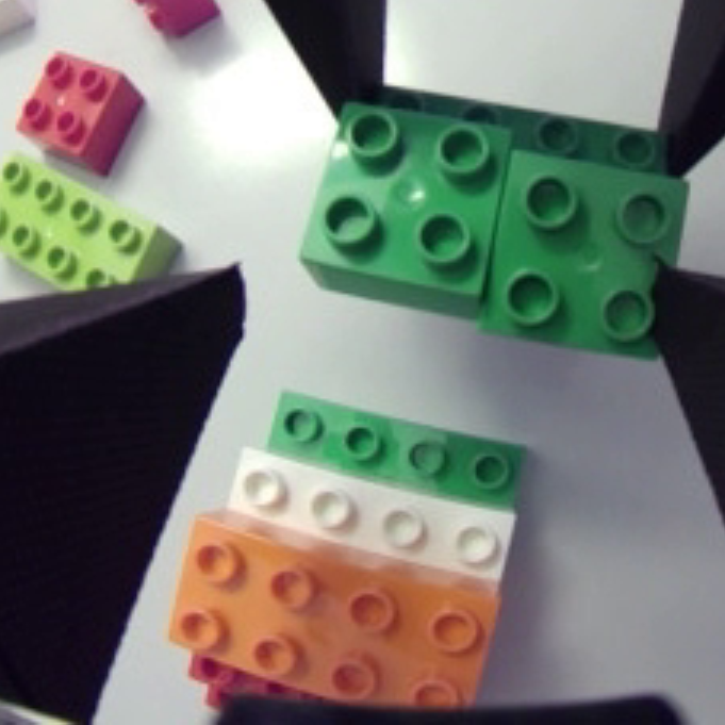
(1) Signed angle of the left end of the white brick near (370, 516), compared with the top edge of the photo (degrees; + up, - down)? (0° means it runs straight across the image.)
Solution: 14
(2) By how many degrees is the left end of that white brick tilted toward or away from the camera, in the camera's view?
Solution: 7° away.
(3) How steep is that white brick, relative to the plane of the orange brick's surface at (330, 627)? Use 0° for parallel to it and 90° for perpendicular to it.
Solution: 0°.
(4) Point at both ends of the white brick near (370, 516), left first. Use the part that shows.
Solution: (234, 477) and (508, 545)
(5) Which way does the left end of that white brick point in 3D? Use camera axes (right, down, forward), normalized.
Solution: (-0.96, -0.23, 0.18)
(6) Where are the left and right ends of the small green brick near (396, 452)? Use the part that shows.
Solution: (275, 418) and (519, 479)
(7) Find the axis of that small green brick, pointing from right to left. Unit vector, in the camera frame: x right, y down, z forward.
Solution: (-0.95, -0.24, 0.19)
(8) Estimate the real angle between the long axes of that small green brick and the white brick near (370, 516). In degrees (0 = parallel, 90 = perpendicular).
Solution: 1°.
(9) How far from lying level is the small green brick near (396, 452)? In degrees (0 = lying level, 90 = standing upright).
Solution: 0°.
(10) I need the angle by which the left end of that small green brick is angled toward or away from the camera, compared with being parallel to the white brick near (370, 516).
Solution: 0°.
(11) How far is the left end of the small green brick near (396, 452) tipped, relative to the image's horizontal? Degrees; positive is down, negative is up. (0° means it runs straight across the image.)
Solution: -14
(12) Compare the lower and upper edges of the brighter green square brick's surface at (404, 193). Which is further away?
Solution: Upper.
